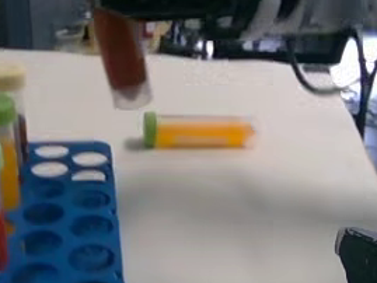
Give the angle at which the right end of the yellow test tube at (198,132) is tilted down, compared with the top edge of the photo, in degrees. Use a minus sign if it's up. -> 0
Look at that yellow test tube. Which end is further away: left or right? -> Right.
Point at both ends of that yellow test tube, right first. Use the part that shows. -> (254,132) and (143,132)
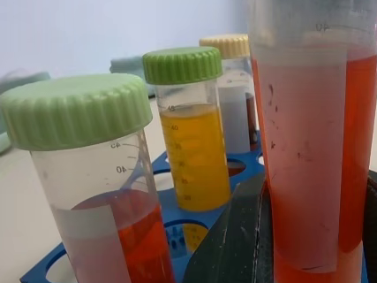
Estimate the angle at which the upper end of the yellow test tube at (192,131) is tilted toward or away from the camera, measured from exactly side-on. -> 21 degrees toward.
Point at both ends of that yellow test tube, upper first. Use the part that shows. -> (176,48) and (208,210)
